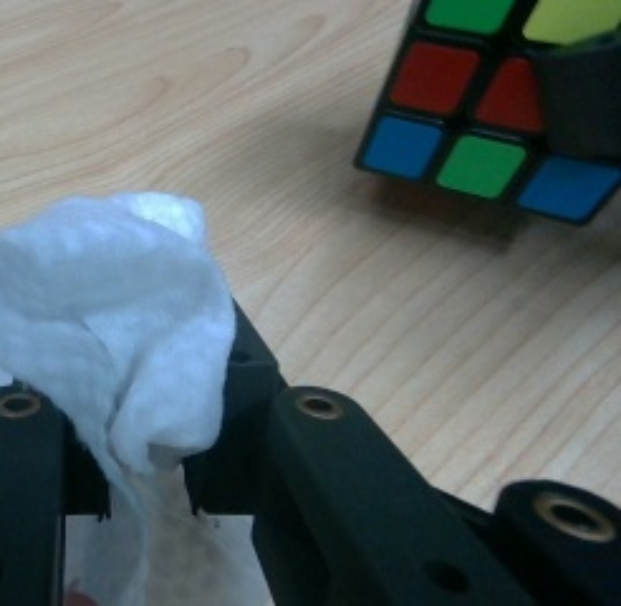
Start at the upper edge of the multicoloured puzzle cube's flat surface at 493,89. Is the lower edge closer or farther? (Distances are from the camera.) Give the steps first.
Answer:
Normal (right, down, forward): [-0.22, 0.66, -0.72]
Result: farther
